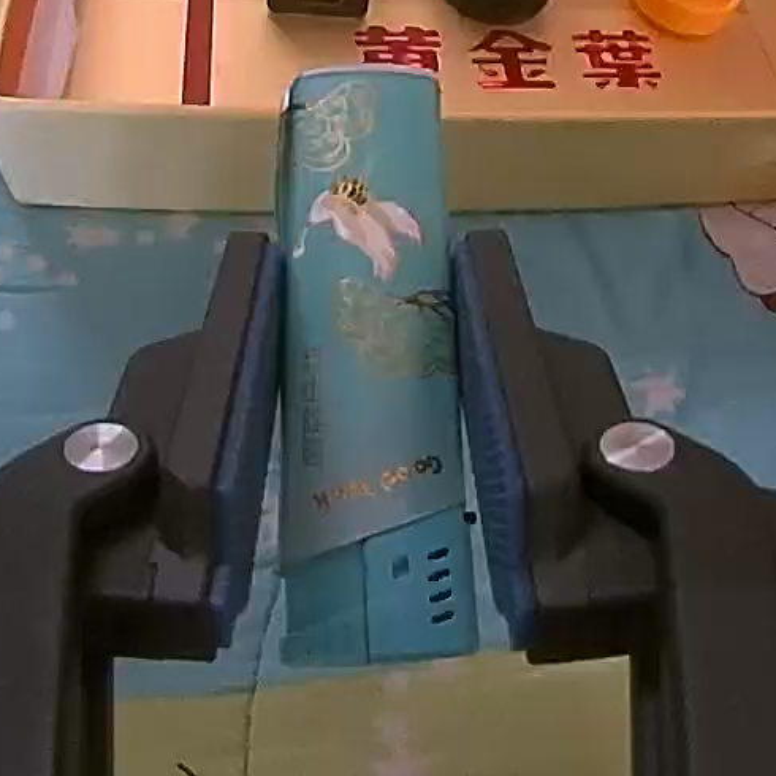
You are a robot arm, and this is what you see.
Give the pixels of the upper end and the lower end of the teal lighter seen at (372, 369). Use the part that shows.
(365, 65) and (381, 668)

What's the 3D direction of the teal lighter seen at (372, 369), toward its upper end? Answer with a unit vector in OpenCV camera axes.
[-0.03, -0.96, 0.28]

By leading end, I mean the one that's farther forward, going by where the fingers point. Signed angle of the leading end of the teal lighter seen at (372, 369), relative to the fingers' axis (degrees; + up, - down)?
36

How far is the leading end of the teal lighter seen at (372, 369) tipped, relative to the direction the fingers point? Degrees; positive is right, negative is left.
-2

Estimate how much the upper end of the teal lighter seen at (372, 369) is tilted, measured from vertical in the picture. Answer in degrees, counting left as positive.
2

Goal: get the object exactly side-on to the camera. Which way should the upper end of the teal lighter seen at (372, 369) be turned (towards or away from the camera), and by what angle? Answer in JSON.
{"turn": "towards", "degrees": 19}

